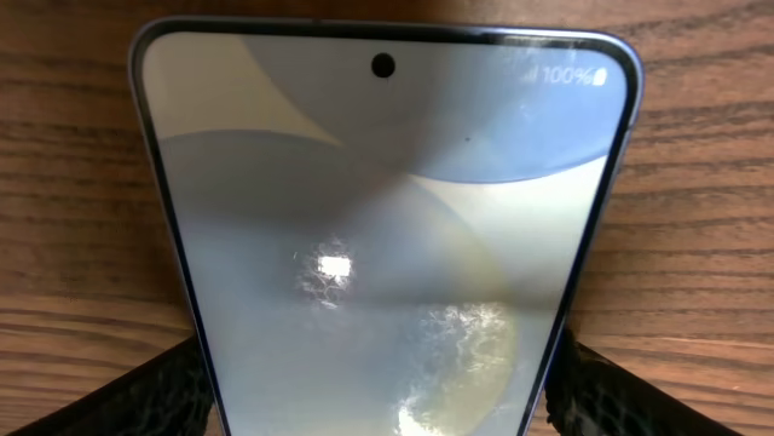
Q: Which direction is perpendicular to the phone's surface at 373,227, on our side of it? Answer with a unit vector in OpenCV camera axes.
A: x=-0.04, y=0.46, z=-0.89
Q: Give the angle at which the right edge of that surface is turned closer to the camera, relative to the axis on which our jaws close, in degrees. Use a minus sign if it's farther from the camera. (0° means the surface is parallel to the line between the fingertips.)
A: 2
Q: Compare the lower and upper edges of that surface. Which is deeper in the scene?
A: the lower edge
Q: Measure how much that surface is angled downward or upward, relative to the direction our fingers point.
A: downward by 2°
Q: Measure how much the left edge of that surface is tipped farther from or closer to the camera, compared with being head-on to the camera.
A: farther from the camera by 5°
